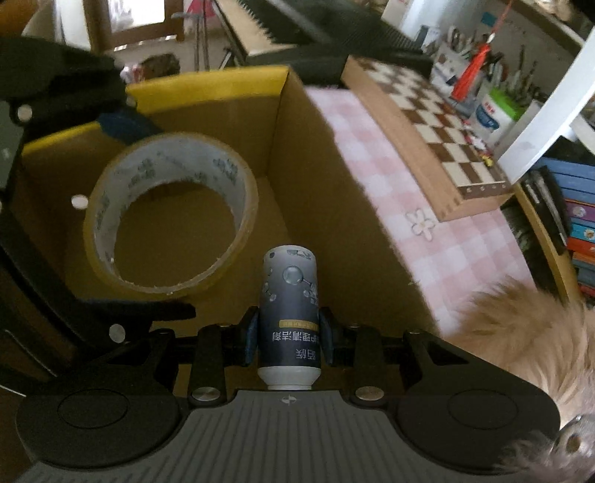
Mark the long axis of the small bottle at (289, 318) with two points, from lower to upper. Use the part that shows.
(290, 390) and (288, 245)
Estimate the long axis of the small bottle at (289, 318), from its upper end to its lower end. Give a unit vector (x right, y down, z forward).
(0.03, 0.81, -0.59)
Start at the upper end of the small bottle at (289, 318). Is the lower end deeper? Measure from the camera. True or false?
false
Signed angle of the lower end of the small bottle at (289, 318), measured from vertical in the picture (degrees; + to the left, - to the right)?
-1
